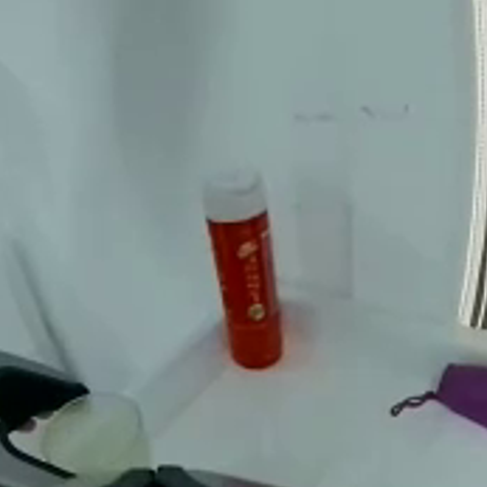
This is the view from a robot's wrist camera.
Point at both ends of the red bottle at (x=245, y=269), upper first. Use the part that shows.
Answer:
(x=230, y=170) and (x=258, y=368)
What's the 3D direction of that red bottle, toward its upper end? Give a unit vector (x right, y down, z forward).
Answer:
[-0.13, -0.90, -0.42]
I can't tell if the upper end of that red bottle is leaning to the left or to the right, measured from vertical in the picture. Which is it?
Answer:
left
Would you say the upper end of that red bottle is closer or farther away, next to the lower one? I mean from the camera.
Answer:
closer
